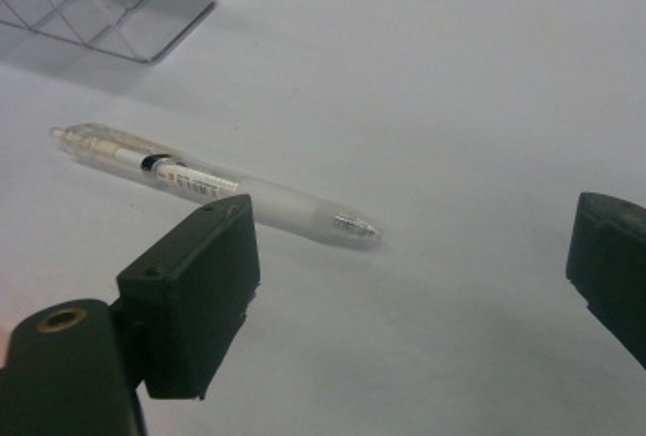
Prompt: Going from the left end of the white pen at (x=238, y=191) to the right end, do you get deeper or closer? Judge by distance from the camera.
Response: closer

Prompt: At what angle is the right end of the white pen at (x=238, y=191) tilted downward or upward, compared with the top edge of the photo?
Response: 19° down

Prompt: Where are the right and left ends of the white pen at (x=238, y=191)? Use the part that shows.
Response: (x=379, y=239) and (x=52, y=128)

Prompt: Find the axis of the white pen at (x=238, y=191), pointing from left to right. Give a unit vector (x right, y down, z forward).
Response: x=0.90, y=0.31, z=-0.29

